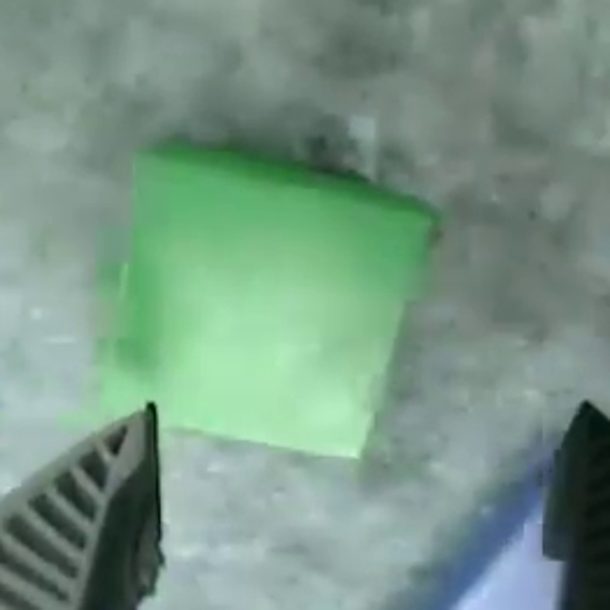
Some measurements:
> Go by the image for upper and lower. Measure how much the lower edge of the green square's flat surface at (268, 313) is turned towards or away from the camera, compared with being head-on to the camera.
23 degrees away.
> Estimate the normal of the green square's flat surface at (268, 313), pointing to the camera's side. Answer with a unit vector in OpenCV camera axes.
(0.00, 0.39, -0.92)
